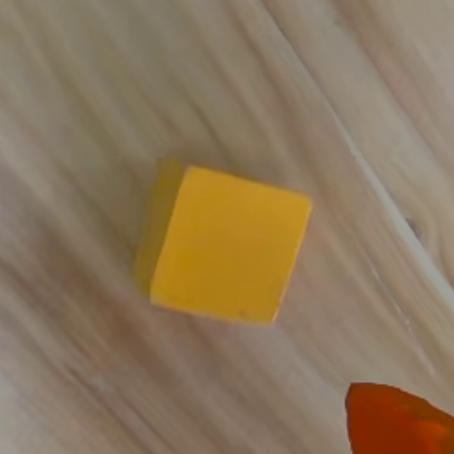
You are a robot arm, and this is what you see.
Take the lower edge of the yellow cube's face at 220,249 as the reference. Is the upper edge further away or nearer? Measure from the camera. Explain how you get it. Normal (right, down, forward): [0.26, 0.12, -0.96]
Result: Nearer.
